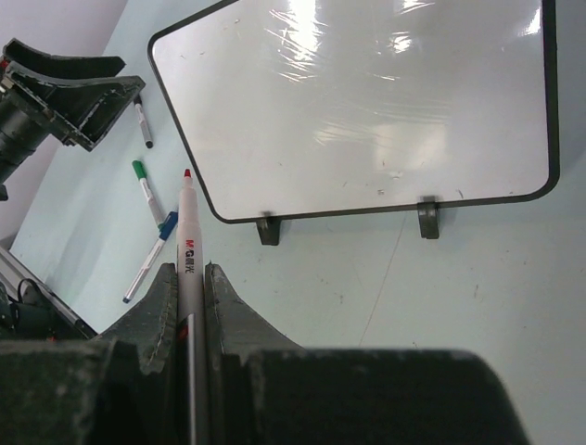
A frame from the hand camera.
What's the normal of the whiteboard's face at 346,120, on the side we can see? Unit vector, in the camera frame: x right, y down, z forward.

[-0.34, 0.53, -0.78]

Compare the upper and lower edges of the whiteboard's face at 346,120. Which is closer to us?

upper

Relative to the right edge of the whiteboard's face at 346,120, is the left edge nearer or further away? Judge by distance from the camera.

further away

